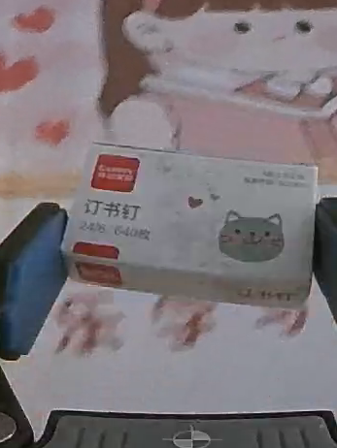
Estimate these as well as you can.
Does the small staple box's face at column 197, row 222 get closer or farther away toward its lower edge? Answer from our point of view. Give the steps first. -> Normal (right, down, forward): (-0.01, -0.51, -0.86)
Result: Closer
